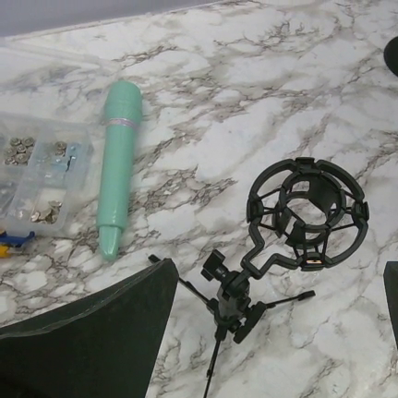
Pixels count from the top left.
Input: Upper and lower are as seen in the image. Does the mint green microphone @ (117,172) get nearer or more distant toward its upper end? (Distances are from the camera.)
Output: more distant
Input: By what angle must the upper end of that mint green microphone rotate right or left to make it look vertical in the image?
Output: turn it left by 6°
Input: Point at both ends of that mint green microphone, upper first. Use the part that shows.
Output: (126,81) and (108,260)
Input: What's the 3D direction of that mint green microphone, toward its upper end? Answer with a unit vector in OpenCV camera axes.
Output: [0.02, -0.92, 0.39]
